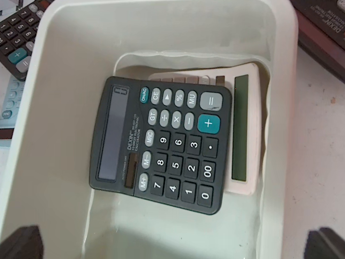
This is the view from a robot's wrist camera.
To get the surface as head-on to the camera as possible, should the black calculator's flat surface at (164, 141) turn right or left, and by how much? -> turn it 19 degrees right
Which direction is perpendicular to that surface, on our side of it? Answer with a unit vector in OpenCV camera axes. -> (-0.30, -0.06, -0.95)
